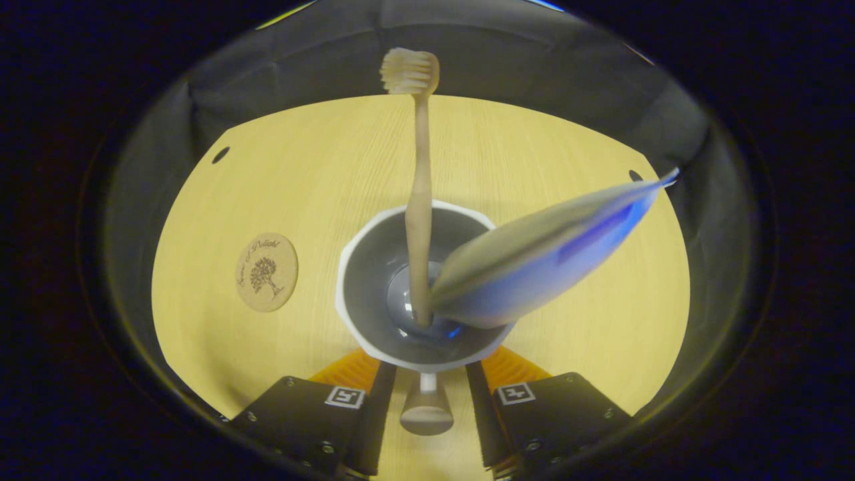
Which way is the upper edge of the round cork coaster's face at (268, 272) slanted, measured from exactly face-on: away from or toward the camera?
away
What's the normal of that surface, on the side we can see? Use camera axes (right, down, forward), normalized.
(0.04, -0.37, -0.93)
